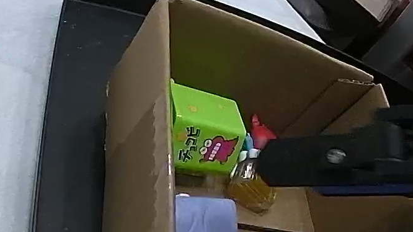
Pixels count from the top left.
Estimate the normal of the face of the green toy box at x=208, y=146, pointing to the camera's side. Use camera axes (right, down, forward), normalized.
[0.40, 0.44, -0.80]
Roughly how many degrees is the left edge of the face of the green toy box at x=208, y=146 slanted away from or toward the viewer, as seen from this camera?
27 degrees toward
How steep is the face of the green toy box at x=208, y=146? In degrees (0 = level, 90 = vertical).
63 degrees
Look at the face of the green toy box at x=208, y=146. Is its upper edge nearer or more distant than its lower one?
nearer
